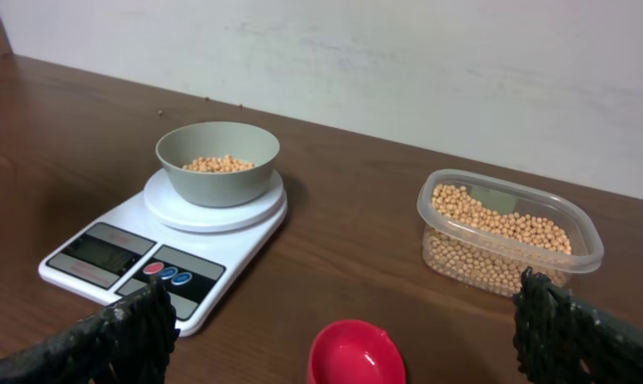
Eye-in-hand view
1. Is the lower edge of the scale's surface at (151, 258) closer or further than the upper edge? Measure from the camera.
closer
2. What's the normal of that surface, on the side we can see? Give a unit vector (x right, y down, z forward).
[0.04, -0.79, -0.61]
